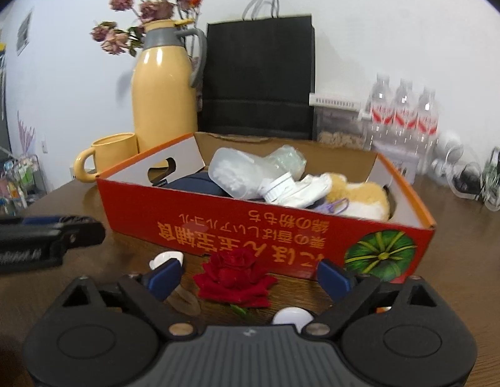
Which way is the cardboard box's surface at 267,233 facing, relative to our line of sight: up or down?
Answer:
down
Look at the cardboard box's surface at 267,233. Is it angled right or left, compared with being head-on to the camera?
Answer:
left
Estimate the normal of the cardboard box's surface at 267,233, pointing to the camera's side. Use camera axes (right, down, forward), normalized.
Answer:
(-0.29, 0.45, -0.84)
